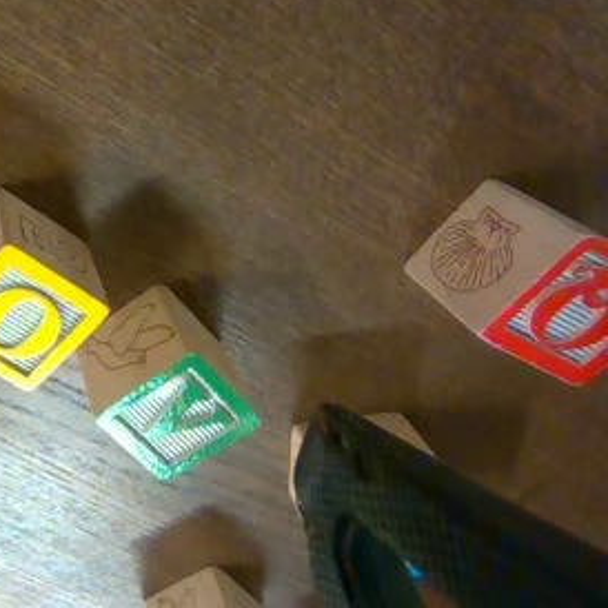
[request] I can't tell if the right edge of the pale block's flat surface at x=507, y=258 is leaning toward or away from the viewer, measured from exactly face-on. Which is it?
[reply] toward
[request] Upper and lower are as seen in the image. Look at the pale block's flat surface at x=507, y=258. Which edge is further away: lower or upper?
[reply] upper
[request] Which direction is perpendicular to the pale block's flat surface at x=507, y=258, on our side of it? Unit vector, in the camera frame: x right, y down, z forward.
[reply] x=-0.70, y=-0.36, z=-0.61
